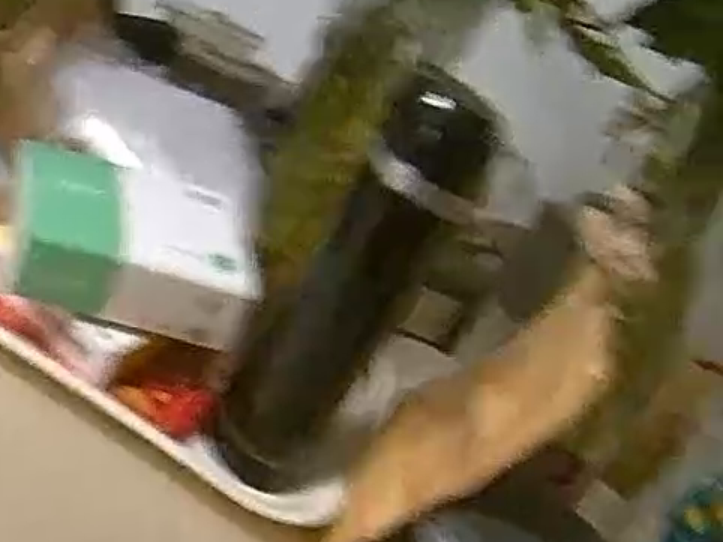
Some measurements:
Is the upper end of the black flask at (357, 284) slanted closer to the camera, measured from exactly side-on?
yep

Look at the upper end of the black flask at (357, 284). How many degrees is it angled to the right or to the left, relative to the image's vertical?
32 deg to the right

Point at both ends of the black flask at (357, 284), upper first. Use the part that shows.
(468, 90) and (231, 470)

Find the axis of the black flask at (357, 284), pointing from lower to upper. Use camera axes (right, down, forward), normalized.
[0.53, -0.75, -0.40]

